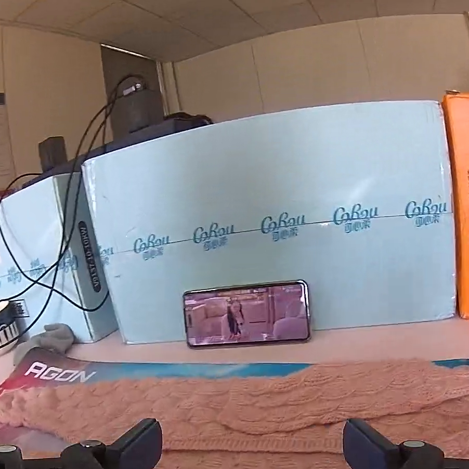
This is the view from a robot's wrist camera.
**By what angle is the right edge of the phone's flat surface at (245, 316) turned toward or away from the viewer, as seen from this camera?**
toward by 15 degrees

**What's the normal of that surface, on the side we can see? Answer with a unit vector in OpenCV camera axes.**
x=-0.29, y=-0.17, z=-0.94

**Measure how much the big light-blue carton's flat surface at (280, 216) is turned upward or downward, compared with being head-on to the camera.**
down by 5 degrees

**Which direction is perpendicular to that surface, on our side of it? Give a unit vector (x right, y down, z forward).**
x=-0.22, y=0.13, z=-0.97

